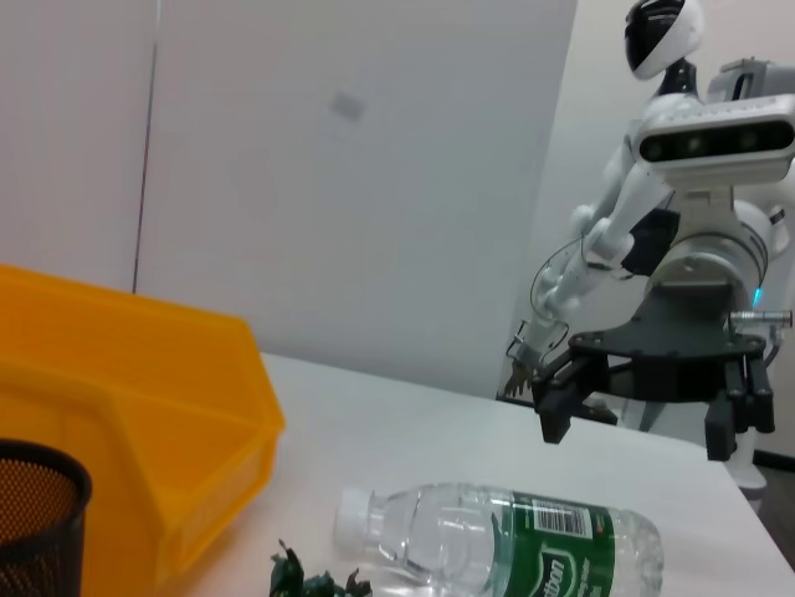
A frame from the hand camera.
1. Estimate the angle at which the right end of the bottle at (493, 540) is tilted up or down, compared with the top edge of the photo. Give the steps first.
Ends: right (662, 551); left (334, 531)
Result: Down by 3°
